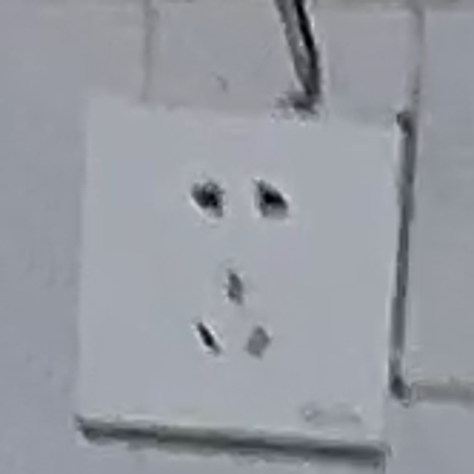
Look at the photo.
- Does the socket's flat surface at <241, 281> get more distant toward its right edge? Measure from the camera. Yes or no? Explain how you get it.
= Normal (right, down, forward): (-0.26, -0.03, -0.97)
Result: No.
